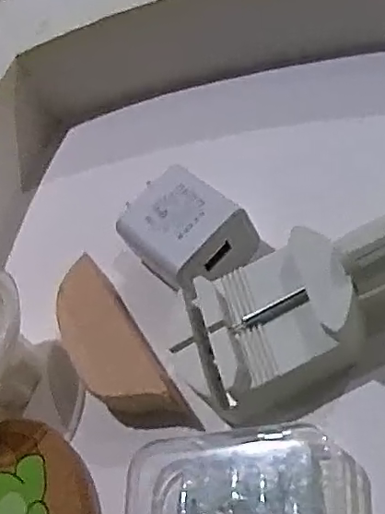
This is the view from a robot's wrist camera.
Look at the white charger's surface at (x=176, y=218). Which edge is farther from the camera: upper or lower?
The upper edge
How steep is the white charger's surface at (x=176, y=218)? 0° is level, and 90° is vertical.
2°
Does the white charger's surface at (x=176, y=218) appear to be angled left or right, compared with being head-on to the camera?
Left
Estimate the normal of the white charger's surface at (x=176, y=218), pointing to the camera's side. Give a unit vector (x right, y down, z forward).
x=-0.44, y=-0.56, z=-0.71
